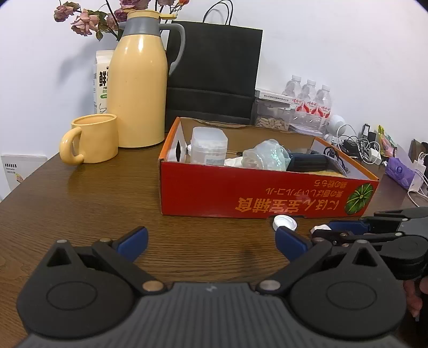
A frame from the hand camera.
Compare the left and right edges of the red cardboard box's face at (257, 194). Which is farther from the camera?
Right.
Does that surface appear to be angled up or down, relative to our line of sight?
Down.
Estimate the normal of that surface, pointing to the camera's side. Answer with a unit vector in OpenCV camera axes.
[0.08, 0.50, -0.86]
